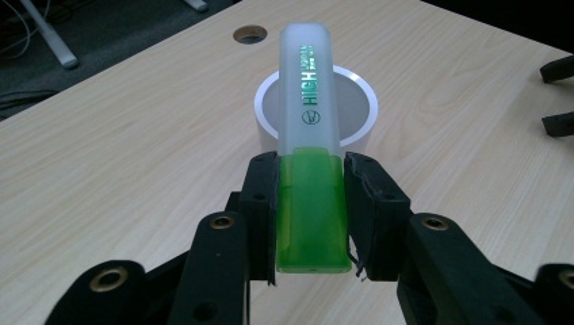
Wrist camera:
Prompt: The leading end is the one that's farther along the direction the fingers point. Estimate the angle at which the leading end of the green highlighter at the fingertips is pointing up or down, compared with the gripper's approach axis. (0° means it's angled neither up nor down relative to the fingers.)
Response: 44 deg up

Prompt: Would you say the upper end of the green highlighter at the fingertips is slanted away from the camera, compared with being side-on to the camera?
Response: Yep

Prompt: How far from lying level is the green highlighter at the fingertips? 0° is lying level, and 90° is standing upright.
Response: 7 deg

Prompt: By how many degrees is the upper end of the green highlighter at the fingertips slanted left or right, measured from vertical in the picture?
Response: 3 deg left

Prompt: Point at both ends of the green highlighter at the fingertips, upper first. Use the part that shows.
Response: 304,22 and 316,273

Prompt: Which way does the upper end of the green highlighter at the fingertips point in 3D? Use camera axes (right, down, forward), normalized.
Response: (0.00, -0.88, 0.48)

